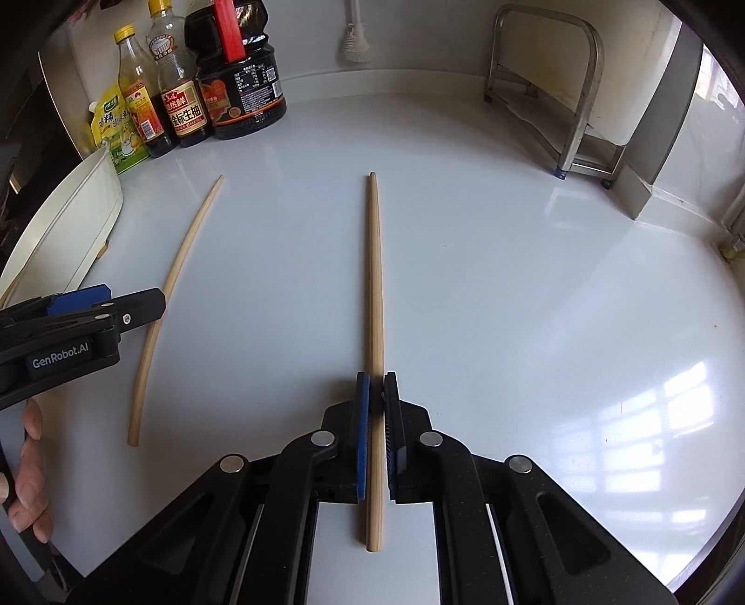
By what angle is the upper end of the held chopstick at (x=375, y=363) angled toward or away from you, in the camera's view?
30° away from me.

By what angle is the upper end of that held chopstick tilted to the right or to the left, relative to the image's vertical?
1° to the left.

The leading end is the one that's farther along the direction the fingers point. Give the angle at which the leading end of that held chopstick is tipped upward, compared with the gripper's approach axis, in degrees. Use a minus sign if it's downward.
47

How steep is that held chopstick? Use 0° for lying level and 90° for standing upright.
0°.

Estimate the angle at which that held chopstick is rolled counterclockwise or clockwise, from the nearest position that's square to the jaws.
1° counterclockwise.

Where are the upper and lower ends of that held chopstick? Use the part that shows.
(x=373, y=172) and (x=377, y=552)

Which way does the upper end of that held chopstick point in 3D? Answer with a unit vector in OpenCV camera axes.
(-0.01, -0.86, 0.51)

